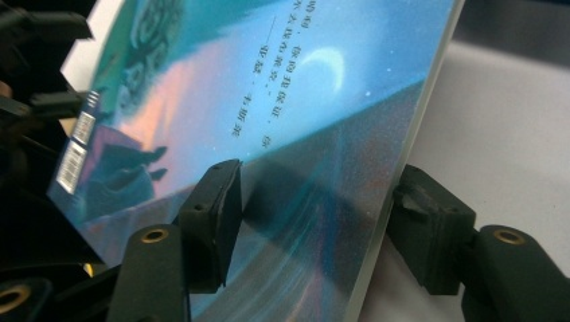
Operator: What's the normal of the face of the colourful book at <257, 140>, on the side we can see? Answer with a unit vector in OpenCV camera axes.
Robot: (-0.50, -0.12, -0.86)
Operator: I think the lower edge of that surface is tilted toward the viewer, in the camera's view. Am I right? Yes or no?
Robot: yes
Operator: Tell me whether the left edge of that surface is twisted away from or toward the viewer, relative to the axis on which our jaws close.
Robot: away from the viewer
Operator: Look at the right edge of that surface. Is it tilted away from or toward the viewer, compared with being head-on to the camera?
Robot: toward the viewer
